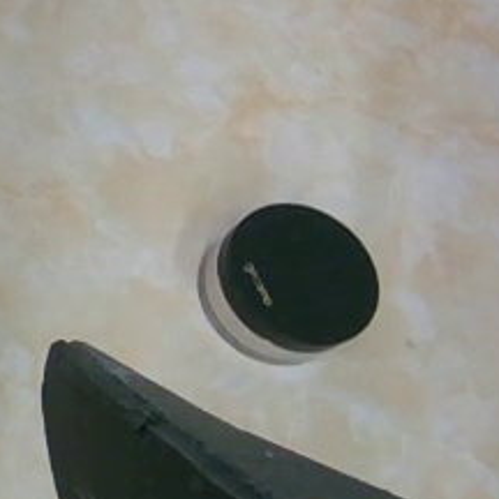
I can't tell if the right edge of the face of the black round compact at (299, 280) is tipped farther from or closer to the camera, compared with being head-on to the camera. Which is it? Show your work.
Normal (right, down, forward): (0.46, -0.35, -0.82)
Result: farther

